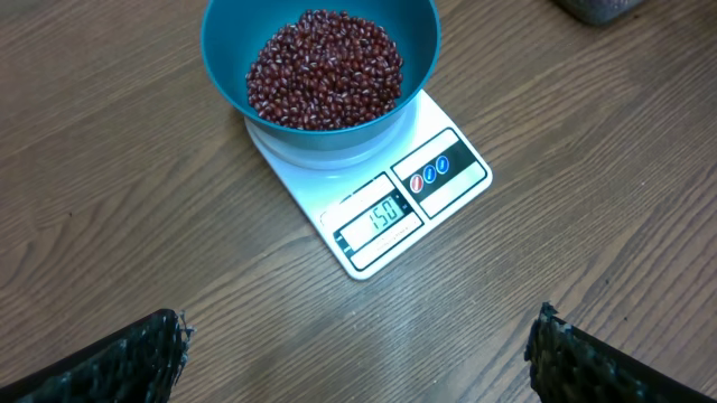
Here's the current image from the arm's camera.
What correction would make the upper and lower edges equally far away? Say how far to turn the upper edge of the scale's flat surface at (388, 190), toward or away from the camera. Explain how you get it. Normal (right, down, forward): [0.06, -0.23, -0.97]
Result: Turn it toward the camera by 15°.
